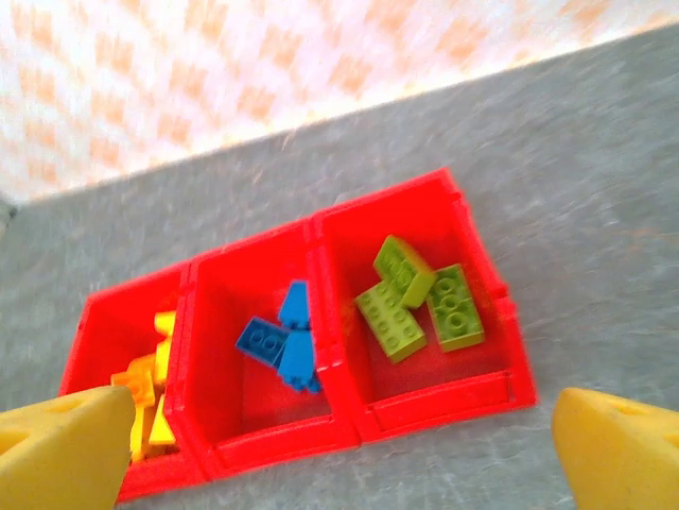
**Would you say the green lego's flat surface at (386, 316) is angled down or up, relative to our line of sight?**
Up

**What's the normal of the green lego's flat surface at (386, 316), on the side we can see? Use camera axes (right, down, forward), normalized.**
(-0.35, -0.51, -0.79)

